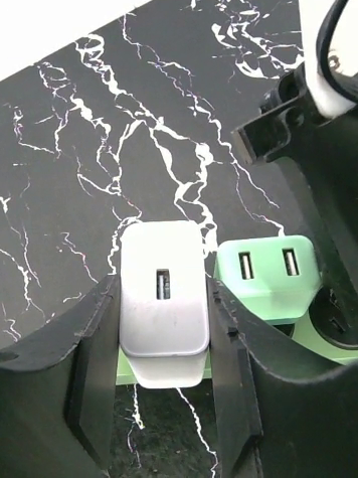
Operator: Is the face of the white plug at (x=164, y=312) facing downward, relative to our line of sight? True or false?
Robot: False
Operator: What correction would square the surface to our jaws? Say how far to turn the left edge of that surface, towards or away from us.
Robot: 0 degrees
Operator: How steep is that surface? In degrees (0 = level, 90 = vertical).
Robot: 12 degrees
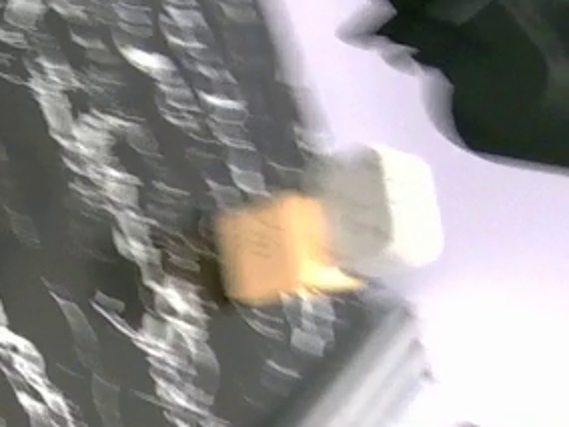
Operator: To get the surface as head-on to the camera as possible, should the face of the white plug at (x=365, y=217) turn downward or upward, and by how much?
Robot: Turn it down by 1 degree
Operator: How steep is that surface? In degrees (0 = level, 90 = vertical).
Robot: 83 degrees
